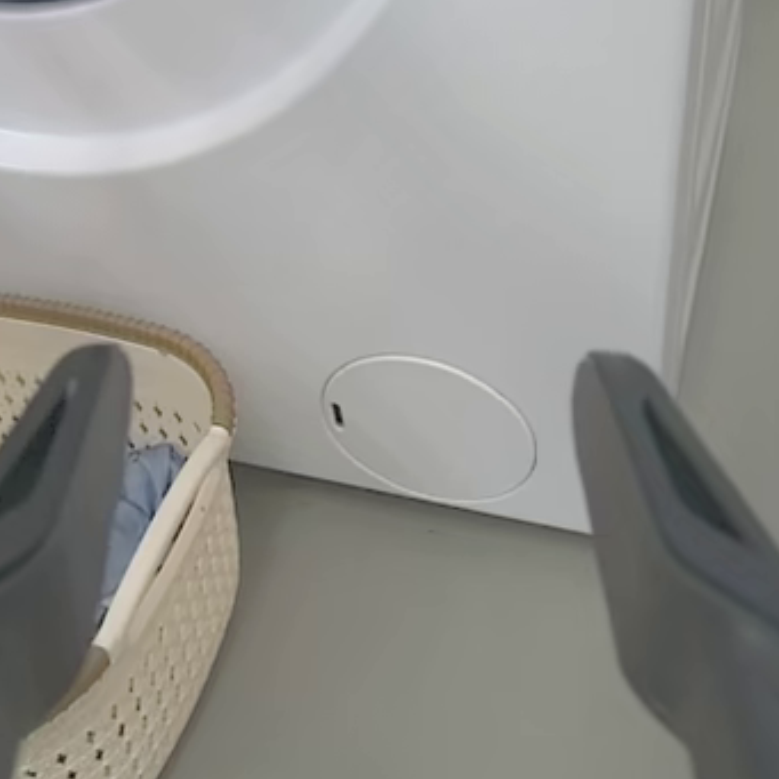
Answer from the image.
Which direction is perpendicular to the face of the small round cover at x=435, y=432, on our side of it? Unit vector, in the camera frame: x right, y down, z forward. x=-0.32, y=0.72, z=-0.62
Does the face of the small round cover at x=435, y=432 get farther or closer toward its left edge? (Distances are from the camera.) farther
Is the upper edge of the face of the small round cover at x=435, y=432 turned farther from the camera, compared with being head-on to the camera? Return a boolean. false
